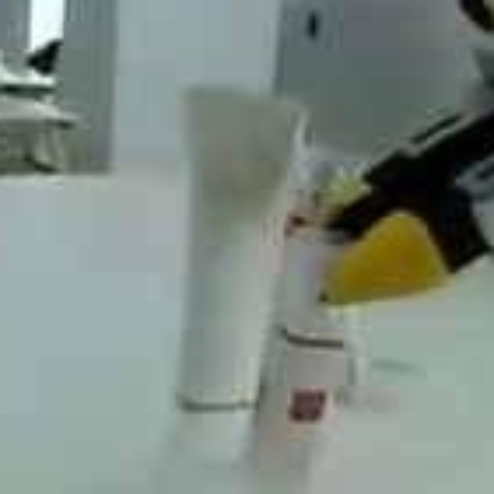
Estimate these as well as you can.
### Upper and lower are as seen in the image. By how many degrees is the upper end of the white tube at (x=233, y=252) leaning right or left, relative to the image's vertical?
Right by 6 degrees.

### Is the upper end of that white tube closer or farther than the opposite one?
Closer.

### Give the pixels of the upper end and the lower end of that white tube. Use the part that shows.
(x=246, y=91) and (x=214, y=414)

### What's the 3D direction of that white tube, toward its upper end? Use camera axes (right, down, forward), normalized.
(0.12, -0.97, -0.19)

